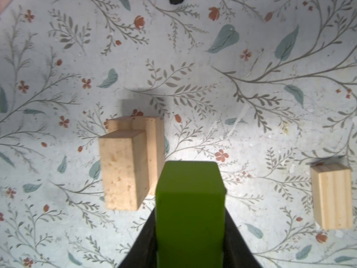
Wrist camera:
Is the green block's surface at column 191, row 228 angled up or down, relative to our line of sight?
down
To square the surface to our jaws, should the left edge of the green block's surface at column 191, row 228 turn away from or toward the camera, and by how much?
turn it 2 degrees toward the camera
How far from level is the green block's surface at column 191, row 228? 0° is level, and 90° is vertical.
6 degrees
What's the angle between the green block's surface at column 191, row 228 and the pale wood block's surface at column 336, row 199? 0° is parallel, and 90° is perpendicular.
6 degrees
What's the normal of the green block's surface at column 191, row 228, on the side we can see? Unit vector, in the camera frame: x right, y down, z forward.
x=-0.09, y=0.26, z=-0.96
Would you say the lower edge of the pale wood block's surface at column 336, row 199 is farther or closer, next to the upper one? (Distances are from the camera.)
farther
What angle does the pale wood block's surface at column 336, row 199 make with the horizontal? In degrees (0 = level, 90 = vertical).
0 degrees
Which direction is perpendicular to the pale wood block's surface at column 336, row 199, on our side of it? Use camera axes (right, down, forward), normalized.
x=-0.18, y=0.22, z=-0.96
